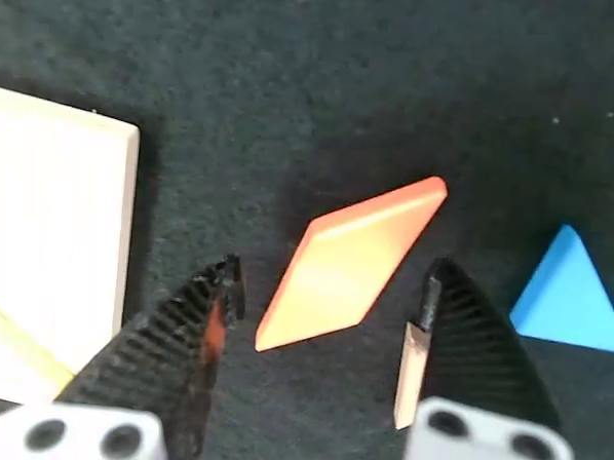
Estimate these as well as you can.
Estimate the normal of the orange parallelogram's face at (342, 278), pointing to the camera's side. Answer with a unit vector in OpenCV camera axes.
[0.01, 0.61, -0.79]
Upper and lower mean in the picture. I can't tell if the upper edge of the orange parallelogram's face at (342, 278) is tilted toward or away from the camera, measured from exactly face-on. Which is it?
Toward.
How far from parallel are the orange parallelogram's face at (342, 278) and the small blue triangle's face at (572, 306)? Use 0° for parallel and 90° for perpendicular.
4 degrees.
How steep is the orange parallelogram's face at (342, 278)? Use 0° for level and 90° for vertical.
2 degrees.
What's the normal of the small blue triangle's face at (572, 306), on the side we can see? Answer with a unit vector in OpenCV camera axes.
[-0.02, 0.55, -0.83]
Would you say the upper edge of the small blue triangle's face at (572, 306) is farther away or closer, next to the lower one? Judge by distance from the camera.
Closer.
